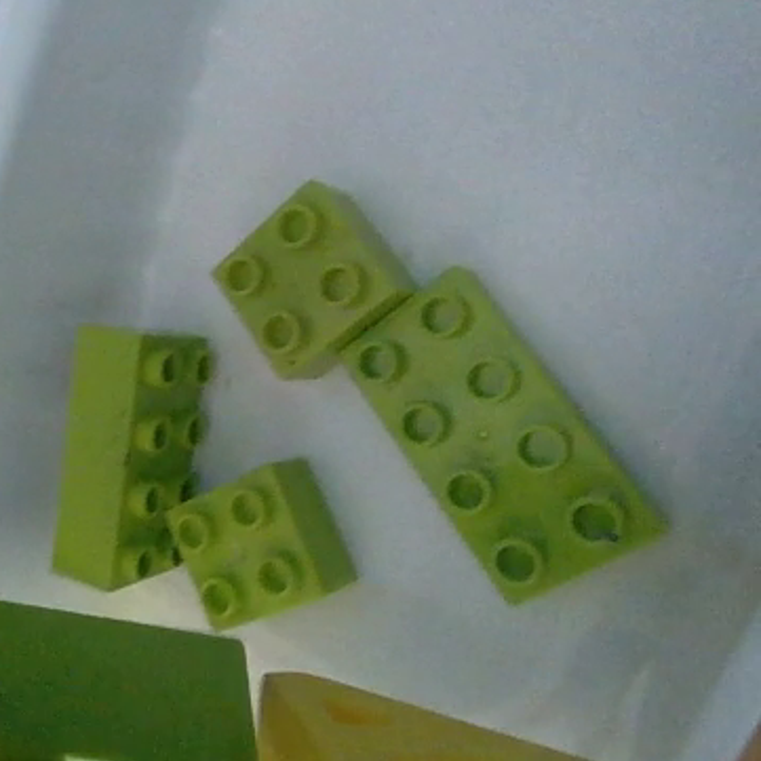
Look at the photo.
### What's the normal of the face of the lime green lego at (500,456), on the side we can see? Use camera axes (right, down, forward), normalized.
(-0.36, 0.02, -0.93)

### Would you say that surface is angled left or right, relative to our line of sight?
Left.

